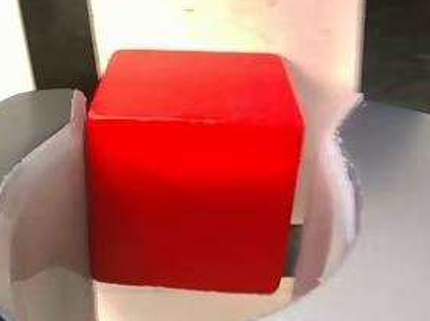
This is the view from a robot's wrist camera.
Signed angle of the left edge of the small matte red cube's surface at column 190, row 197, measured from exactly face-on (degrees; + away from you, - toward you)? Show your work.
Normal (right, down, forward): [0.04, 0.42, -0.90]
Result: 0

